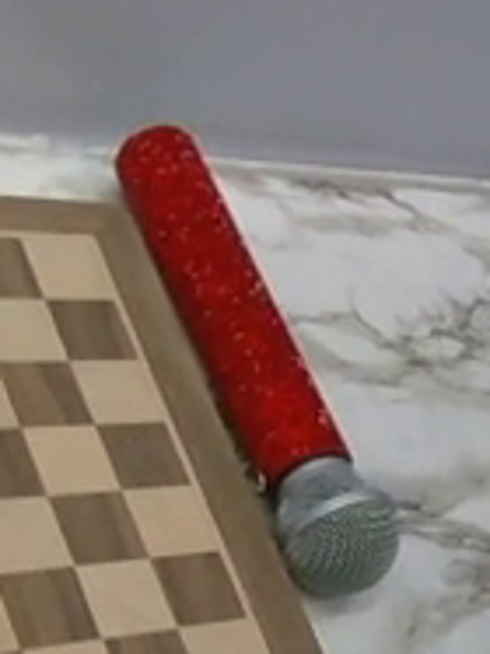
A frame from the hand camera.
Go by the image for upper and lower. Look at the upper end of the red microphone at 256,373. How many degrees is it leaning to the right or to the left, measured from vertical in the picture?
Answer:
To the left by 26 deg
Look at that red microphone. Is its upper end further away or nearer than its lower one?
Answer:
Further away
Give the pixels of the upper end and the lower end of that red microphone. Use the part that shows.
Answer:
138,134 and 363,590
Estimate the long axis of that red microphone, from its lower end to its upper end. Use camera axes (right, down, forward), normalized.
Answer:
x=-0.36, y=-0.72, z=0.59
